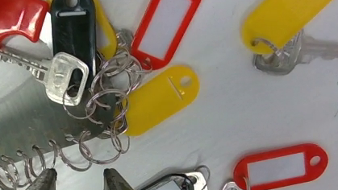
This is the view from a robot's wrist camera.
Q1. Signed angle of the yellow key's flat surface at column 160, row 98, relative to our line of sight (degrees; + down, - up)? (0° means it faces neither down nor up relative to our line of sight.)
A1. 11

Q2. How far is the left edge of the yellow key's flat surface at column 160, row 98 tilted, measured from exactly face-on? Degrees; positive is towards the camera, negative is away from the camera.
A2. 8

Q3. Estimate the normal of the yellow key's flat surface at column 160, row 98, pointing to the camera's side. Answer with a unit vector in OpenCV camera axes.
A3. x=0.15, y=0.18, z=-0.97

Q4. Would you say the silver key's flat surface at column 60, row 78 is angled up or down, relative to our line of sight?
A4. down

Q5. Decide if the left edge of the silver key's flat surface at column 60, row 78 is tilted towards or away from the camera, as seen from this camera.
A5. away

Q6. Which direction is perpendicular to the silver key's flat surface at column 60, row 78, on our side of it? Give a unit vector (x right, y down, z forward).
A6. x=-0.12, y=0.17, z=-0.98

